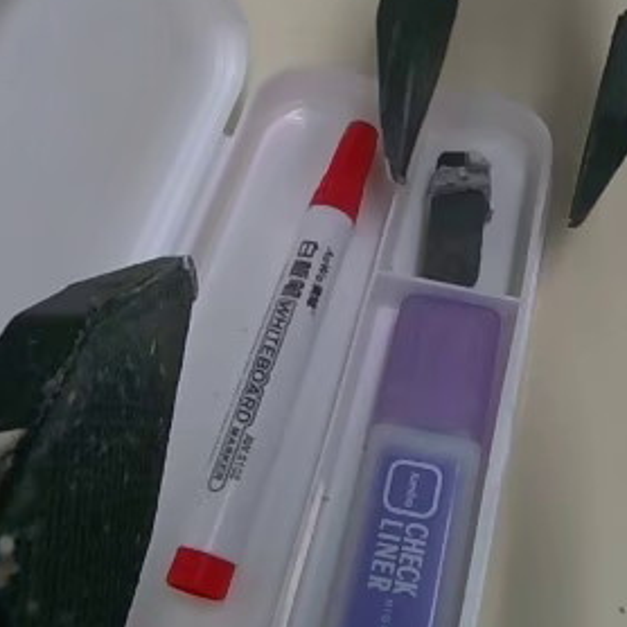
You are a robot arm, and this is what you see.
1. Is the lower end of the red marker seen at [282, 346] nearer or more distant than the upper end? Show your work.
Ends: lower [191, 593]; upper [365, 122]
Axis, upper to lower (right, down, forward): [-0.31, 0.88, -0.36]
Result: nearer
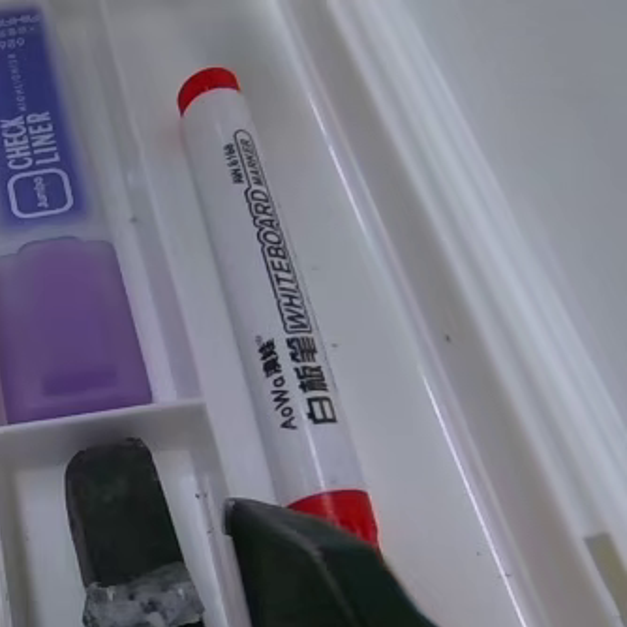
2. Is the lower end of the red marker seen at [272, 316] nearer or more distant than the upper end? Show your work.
Ends: lower [339, 551]; upper [200, 71]
Axis, upper to lower (right, down, forward): [0.27, 0.84, -0.47]
Result: nearer
